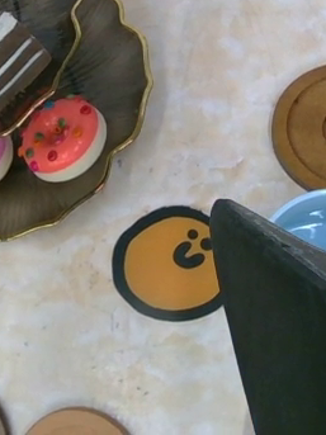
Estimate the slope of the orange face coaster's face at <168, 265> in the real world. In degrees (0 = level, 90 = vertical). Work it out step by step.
Normal (right, down, forward): [-0.10, -0.27, -0.96]
Up: [-0.10, -0.27, -0.96]
Result: 0 degrees

